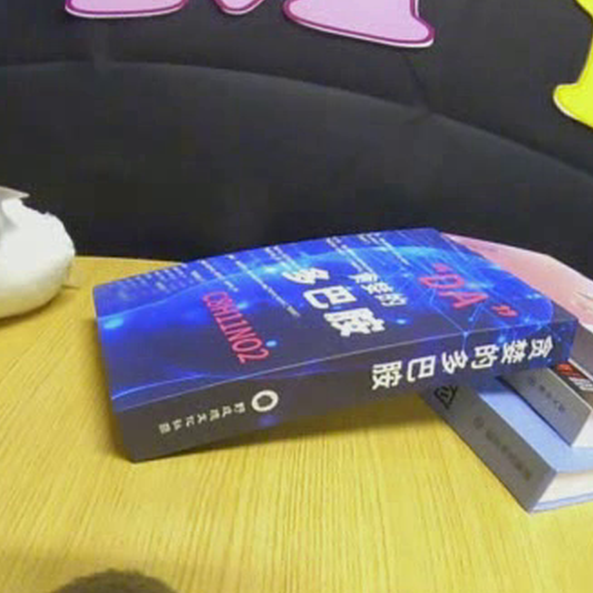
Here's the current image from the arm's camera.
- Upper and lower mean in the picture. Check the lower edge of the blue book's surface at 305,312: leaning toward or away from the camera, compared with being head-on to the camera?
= toward the camera
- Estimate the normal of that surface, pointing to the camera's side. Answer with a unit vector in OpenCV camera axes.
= x=-0.07, y=-0.88, z=-0.46
